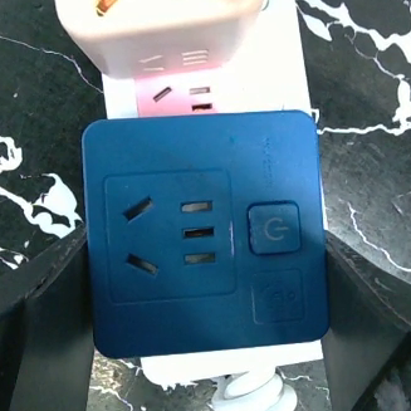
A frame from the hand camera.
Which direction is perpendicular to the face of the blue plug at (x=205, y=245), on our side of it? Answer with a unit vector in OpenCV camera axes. (0.02, 0.02, -1.00)
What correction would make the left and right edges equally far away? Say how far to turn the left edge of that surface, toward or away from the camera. turn it away from the camera by 1 degree
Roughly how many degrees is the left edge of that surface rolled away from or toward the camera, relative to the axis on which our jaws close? toward the camera by 3 degrees
